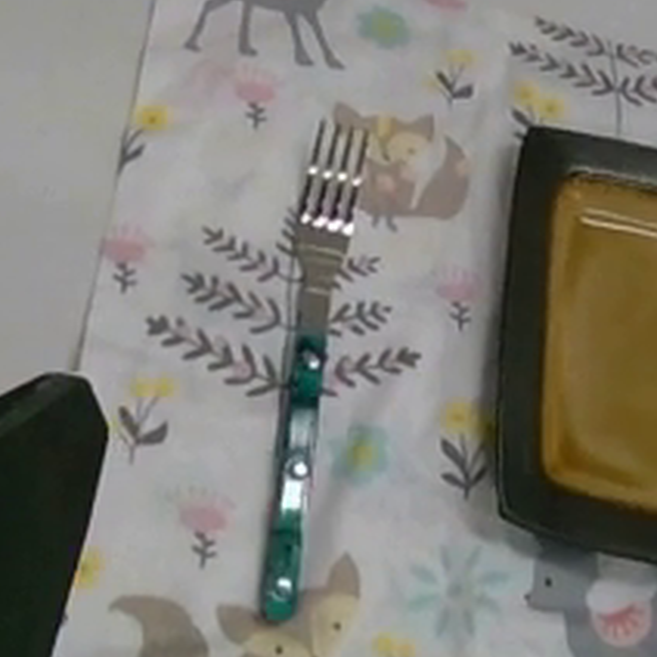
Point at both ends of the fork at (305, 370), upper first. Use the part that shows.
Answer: (335, 127) and (275, 621)
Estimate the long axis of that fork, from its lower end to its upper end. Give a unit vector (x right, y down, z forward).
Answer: (0.10, -0.90, 0.43)
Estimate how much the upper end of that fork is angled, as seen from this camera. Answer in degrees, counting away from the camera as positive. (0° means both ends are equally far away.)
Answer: 24
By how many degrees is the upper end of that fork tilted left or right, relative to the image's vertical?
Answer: 7° right
